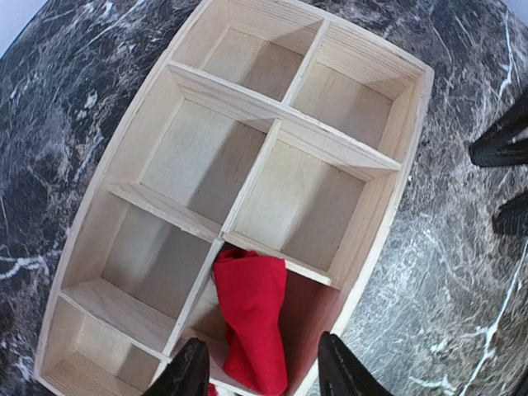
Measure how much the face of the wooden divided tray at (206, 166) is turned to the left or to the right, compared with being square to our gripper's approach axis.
right by 2 degrees

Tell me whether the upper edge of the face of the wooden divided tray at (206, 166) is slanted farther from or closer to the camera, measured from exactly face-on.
farther

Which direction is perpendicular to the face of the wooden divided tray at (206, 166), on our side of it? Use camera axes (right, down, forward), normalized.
[0.05, -0.09, -0.99]

